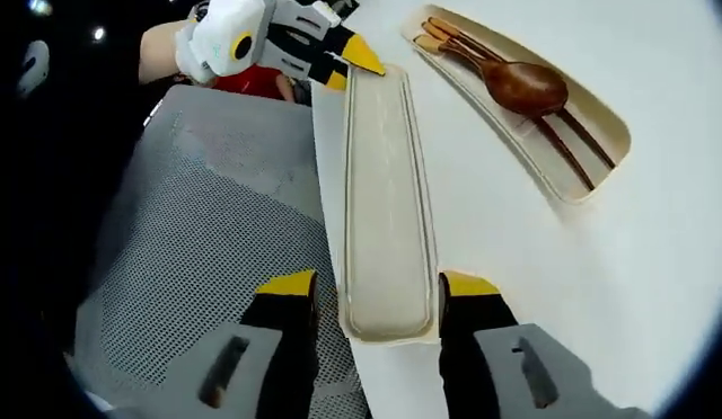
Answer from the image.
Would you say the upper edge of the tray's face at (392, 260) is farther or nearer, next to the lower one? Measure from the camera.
Farther.

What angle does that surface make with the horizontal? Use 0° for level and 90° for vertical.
45 degrees.

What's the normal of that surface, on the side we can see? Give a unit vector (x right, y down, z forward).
[-0.02, -0.45, -0.89]

